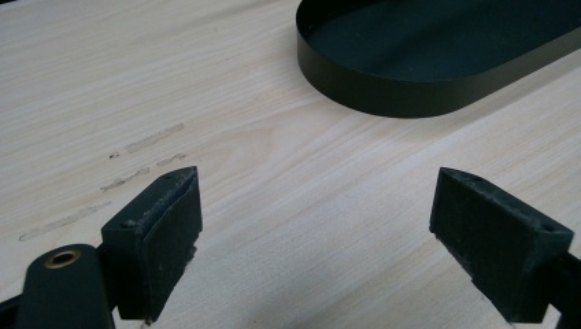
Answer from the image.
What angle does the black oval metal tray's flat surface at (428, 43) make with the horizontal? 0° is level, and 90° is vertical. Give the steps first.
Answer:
Normal (right, down, forward): (-0.05, -0.57, -0.82)
Up: (-0.06, -0.58, -0.81)
Result: 1°
